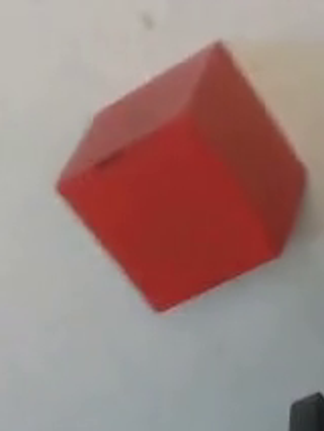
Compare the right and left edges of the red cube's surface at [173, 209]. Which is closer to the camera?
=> right
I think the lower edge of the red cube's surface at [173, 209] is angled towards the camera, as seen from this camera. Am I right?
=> no
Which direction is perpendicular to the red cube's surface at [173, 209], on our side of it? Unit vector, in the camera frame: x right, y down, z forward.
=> x=-0.23, y=0.50, z=-0.84
